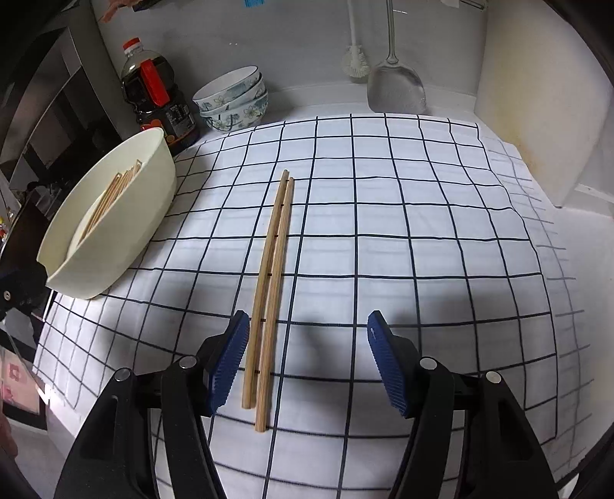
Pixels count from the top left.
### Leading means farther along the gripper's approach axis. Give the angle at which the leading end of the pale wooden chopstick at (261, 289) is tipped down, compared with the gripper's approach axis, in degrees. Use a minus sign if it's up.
-45

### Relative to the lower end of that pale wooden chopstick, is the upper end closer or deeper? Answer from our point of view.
deeper

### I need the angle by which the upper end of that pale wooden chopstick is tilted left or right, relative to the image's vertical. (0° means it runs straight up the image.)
10° right

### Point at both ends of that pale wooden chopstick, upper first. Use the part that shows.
(285, 169) and (245, 408)

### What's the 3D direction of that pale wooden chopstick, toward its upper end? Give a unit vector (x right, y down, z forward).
[0.07, -0.84, 0.54]

